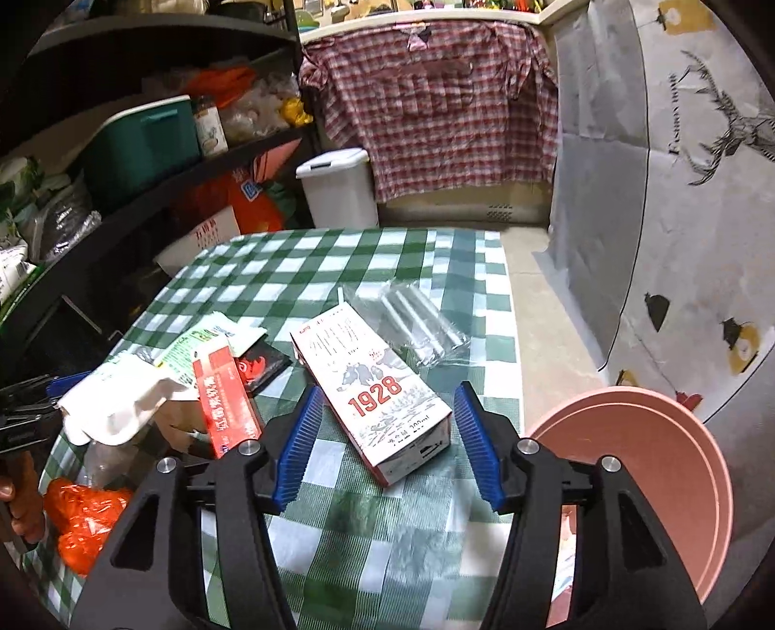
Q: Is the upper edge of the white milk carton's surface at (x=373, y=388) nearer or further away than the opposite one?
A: Further away
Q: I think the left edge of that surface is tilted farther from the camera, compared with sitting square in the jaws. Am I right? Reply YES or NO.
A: YES
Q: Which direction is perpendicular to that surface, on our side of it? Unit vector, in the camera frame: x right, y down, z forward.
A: (-0.19, -0.73, -0.66)
